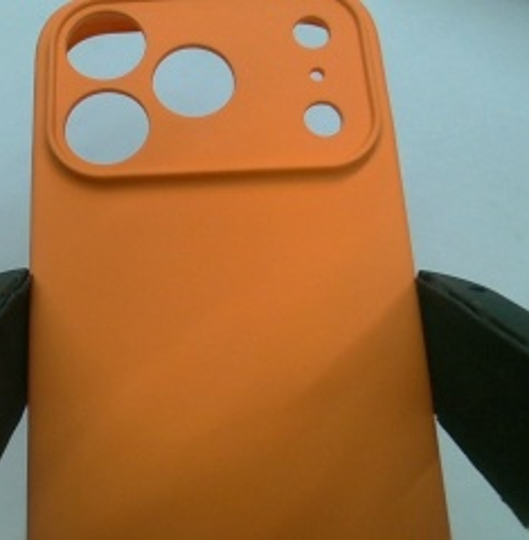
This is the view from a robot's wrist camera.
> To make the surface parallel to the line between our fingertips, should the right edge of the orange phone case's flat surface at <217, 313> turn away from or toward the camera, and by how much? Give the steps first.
Normal (right, down, forward): (0.18, -0.19, -0.96)
Line between the fingertips: (0.98, 0.00, 0.19)
Result: 0°
